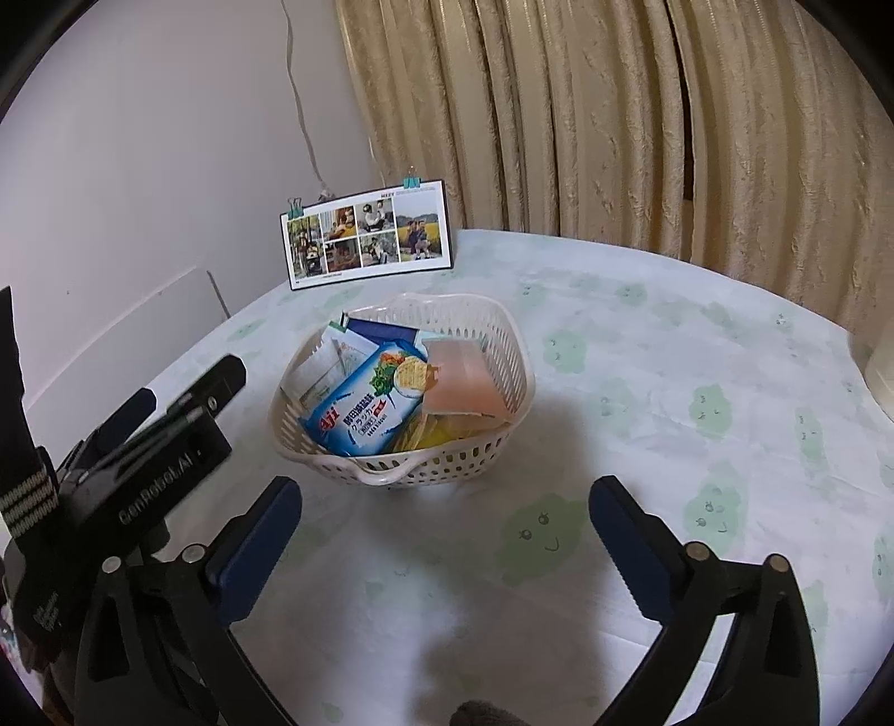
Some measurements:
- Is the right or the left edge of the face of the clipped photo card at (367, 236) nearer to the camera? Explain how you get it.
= Normal (right, down, forward): [-0.13, 0.35, -0.93]
Result: Right
